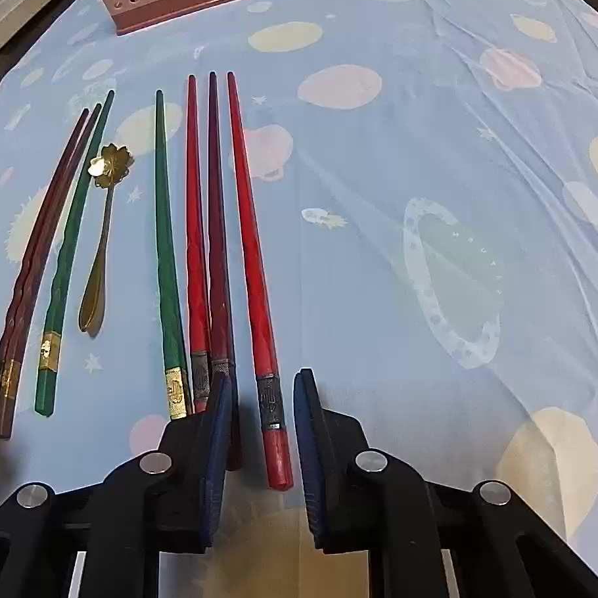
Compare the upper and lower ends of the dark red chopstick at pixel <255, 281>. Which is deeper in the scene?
The upper end.
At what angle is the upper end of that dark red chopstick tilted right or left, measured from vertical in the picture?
7 degrees left.
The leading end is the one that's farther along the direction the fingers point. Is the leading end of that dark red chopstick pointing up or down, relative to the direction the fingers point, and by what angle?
44 degrees up.
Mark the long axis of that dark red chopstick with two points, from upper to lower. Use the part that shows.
<230, 72> and <281, 490>
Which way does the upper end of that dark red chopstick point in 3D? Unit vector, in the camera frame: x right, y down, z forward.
(-0.16, -0.87, 0.47)
